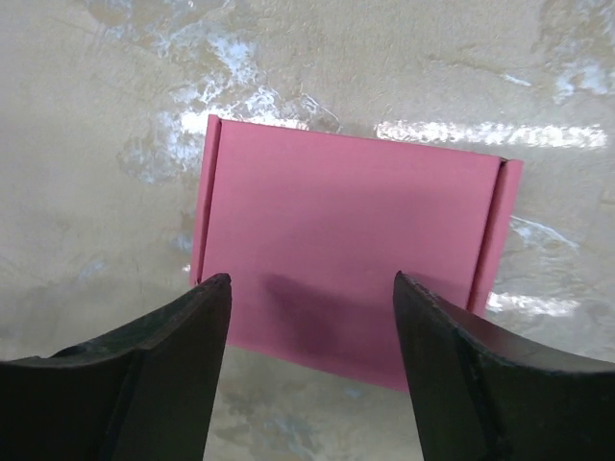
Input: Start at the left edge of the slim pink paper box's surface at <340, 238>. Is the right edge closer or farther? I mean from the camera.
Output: closer
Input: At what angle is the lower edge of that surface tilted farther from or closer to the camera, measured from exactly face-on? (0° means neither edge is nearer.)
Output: 6 degrees farther
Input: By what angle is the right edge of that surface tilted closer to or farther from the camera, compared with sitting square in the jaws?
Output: 14 degrees closer
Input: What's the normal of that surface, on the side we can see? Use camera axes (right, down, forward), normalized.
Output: [-0.26, 0.08, -0.96]
